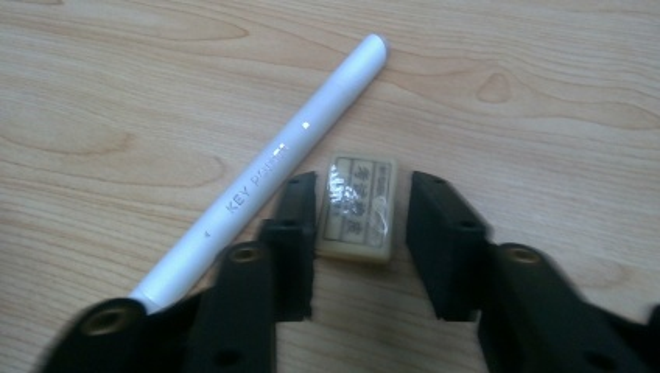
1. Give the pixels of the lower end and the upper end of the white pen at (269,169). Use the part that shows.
(143,308) and (385,41)
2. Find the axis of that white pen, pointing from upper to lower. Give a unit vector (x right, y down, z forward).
x=-0.62, y=0.74, z=-0.26
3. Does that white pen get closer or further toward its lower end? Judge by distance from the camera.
closer
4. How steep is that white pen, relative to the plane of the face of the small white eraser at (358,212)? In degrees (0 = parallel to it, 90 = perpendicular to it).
1°
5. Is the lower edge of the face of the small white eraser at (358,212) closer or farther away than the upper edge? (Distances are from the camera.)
closer
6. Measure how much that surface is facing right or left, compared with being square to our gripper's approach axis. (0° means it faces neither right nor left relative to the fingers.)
5° left
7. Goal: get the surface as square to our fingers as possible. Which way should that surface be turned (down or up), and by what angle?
turn it 38° down
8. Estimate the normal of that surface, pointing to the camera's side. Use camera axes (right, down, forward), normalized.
x=-0.05, y=-0.35, z=-0.94
